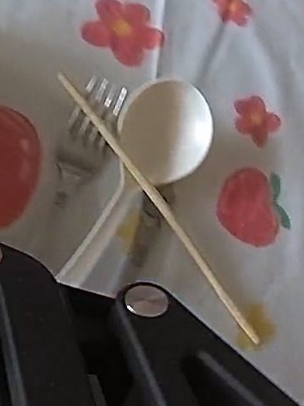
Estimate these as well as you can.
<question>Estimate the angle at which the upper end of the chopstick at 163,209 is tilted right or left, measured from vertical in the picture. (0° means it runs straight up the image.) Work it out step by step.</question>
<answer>Ends: upper 59,73; lower 257,346
Result: left by 36 deg</answer>
